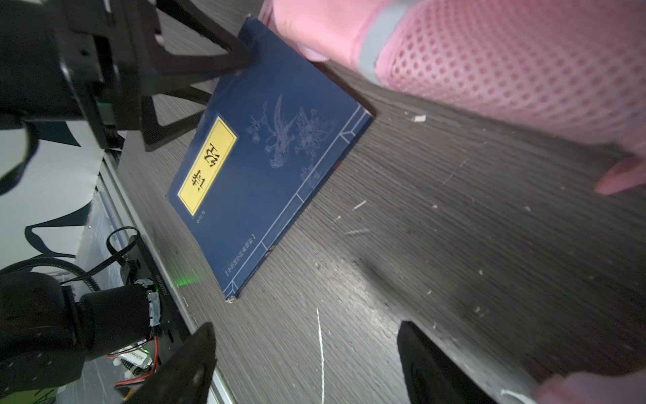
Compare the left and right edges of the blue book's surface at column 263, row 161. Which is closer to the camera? right
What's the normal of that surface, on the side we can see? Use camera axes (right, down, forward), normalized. (-0.45, 0.01, -0.89)
